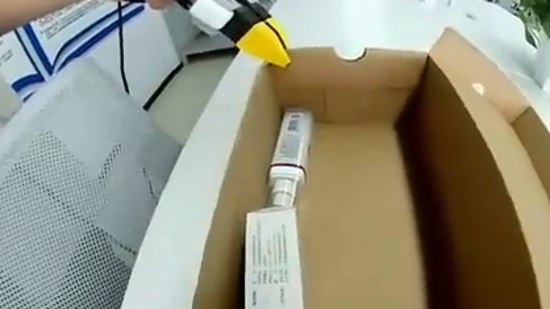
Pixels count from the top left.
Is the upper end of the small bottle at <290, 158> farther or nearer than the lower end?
Farther.
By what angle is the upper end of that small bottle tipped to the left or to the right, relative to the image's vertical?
12° right.
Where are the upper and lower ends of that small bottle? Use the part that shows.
<300, 108> and <279, 207>
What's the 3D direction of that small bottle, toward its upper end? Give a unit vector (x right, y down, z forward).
x=0.19, y=-0.74, z=0.65
